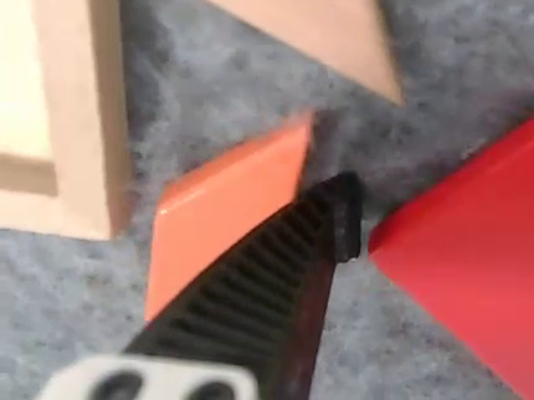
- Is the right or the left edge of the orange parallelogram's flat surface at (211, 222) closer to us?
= the right edge
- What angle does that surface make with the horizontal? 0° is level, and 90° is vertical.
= 1 degree
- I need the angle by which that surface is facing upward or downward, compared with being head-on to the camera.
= downward by 39 degrees
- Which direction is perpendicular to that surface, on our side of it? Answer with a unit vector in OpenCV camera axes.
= [-0.22, 0.58, -0.79]
